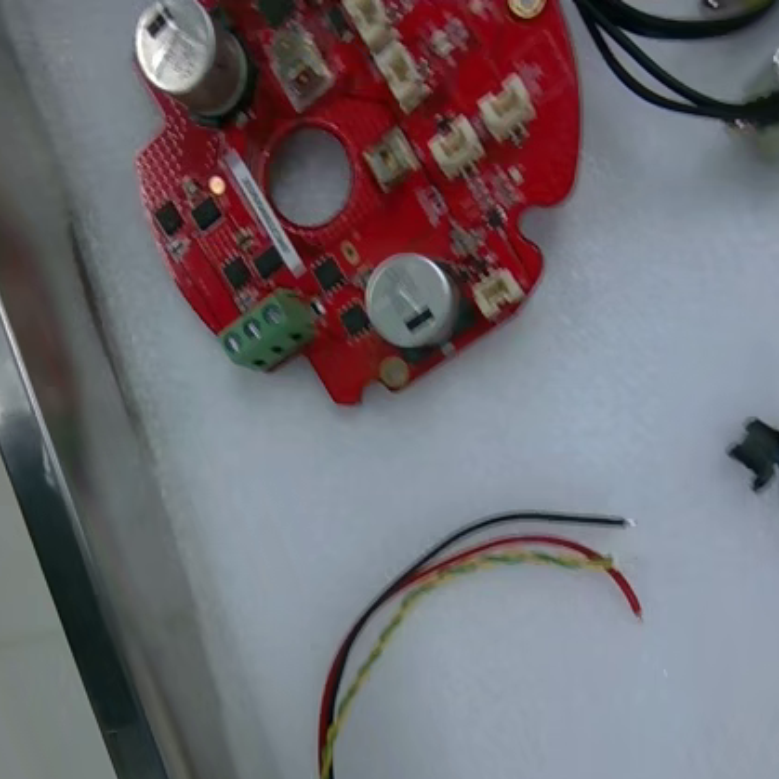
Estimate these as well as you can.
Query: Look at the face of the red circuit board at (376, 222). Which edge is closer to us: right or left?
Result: Right.
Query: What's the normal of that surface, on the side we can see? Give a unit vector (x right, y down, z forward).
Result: [-0.21, 0.05, -0.98]
